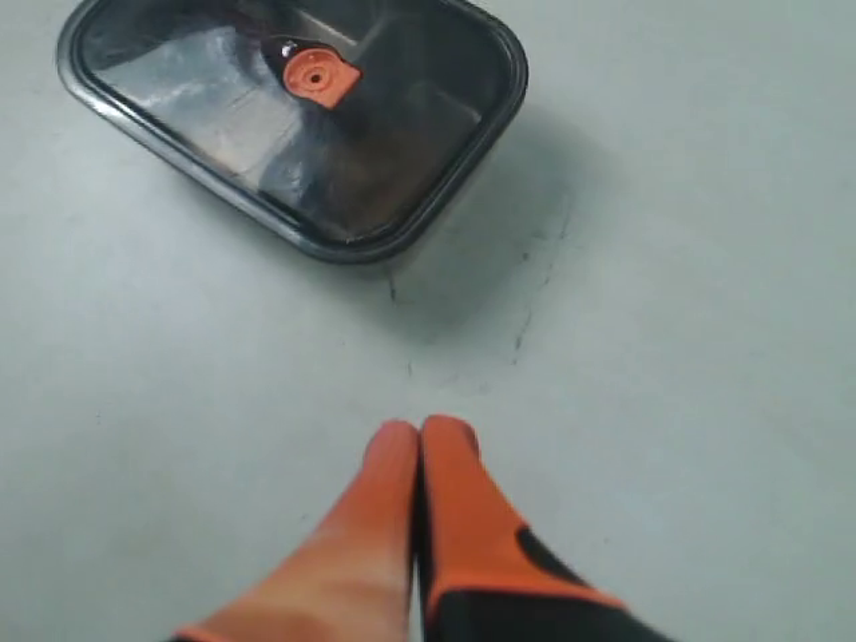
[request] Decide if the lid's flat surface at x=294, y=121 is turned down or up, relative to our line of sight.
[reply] Up.
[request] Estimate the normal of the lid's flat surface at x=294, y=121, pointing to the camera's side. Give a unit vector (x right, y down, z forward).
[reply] (-0.03, -0.26, -0.97)
